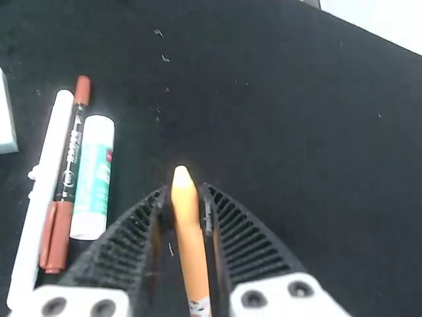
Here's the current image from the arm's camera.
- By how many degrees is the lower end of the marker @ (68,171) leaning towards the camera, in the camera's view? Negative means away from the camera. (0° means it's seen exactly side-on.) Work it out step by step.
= Ends: lower (50,273); upper (86,76)
Axis, upper to lower (right, down, forward): [0.06, 0.88, -0.46]
Result: 27
